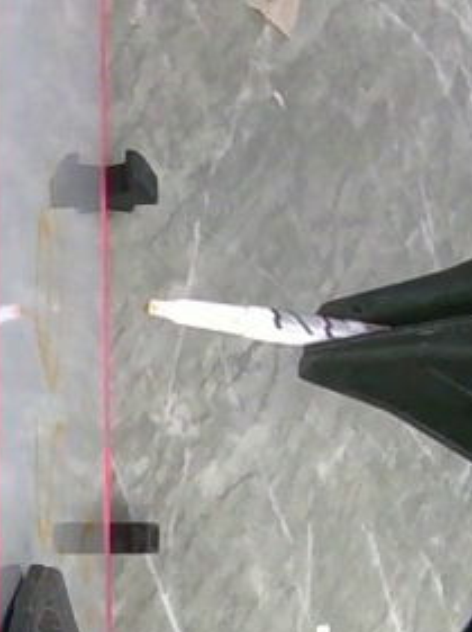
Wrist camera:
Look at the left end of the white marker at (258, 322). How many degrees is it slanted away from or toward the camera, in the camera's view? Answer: away by 8 degrees
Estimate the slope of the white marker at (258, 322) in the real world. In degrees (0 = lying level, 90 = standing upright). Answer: 44 degrees
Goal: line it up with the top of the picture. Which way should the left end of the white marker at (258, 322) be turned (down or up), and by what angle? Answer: turn it down by 7 degrees
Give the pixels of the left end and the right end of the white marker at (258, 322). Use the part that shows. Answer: (146, 308) and (375, 336)
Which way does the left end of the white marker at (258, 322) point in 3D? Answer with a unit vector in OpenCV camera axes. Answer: (-0.98, -0.13, 0.15)
